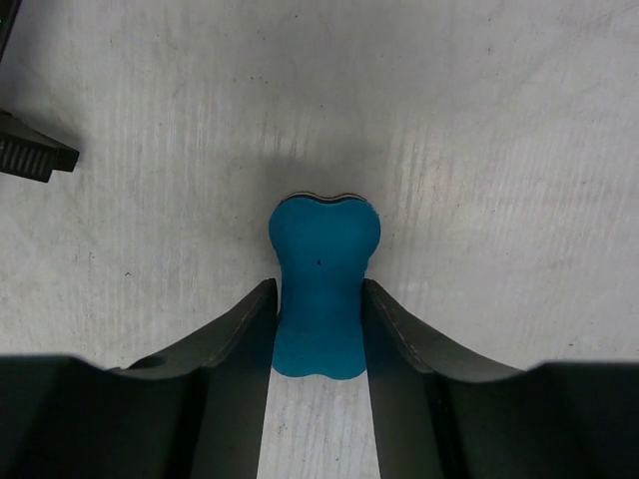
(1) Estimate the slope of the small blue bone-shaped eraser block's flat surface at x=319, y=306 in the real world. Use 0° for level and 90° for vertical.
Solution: 3 degrees.
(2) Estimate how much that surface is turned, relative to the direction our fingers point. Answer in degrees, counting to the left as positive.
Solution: -3
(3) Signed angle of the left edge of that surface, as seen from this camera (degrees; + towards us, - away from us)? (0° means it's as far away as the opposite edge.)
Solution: 2
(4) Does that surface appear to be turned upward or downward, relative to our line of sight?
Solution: Down.
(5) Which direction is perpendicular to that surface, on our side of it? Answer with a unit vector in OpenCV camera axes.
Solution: x=0.03, y=0.25, z=-0.97
